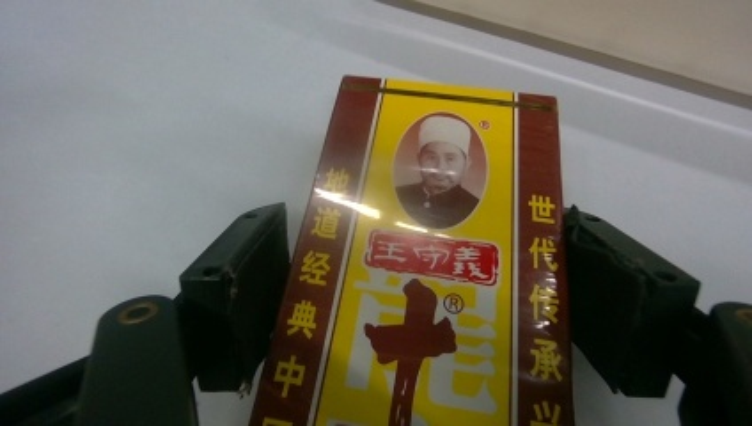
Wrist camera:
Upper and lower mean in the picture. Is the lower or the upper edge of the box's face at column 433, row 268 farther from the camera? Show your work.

Normal (right, down, forward): x=-0.02, y=-0.44, z=-0.90
Result: upper

